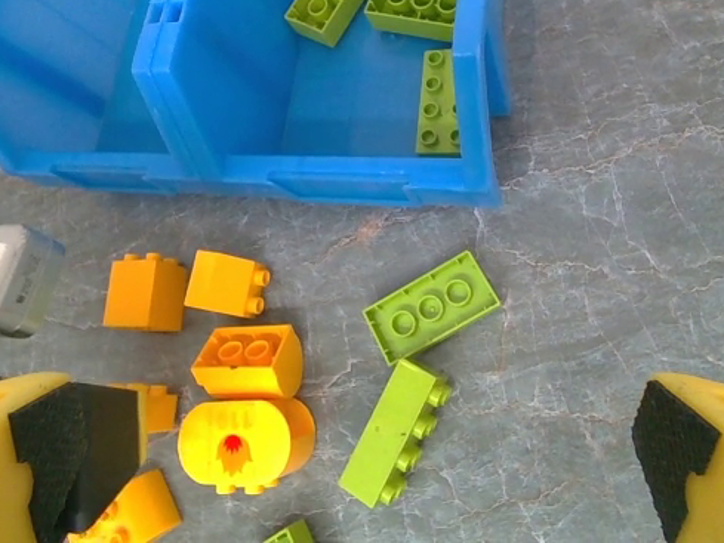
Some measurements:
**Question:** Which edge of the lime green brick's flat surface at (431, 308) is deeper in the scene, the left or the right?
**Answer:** the left edge

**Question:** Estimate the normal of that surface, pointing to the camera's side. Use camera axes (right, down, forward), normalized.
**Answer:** x=-0.35, y=-0.16, z=-0.92

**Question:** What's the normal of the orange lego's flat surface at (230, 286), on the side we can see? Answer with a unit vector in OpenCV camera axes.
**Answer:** x=0.38, y=-0.01, z=-0.93

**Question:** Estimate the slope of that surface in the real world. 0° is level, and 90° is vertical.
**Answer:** 42°

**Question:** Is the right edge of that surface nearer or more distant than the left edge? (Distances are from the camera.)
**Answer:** more distant

